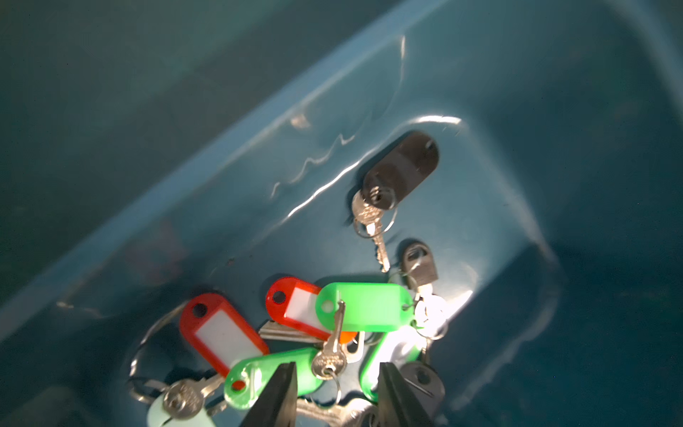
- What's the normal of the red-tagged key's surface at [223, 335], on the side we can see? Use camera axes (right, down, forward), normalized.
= (0.18, 0.01, -0.98)
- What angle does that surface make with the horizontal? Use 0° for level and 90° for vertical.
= 4 deg
